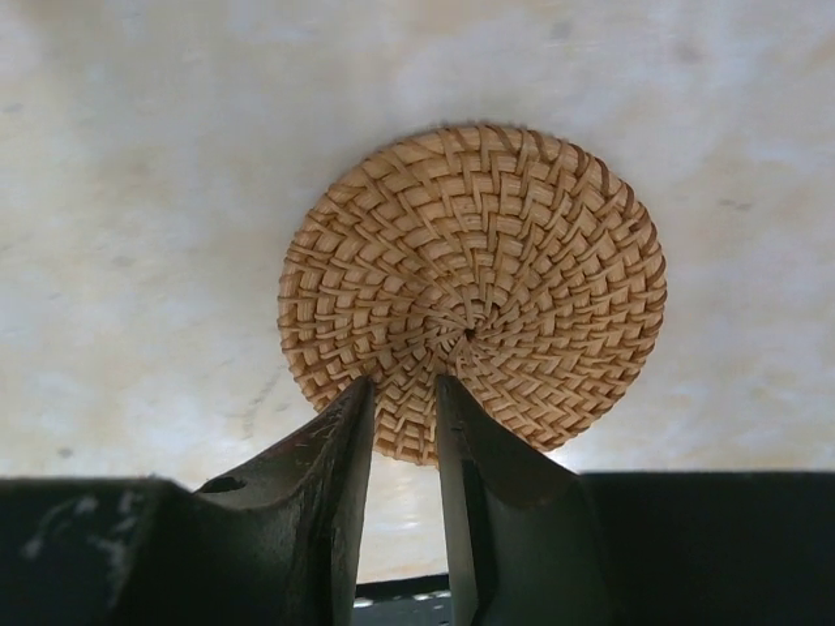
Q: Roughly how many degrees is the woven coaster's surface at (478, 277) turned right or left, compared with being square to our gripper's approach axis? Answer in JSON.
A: {"direction": "left", "degrees": 1}
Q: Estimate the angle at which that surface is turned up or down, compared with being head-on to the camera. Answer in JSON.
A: {"direction": "down", "degrees": 22}
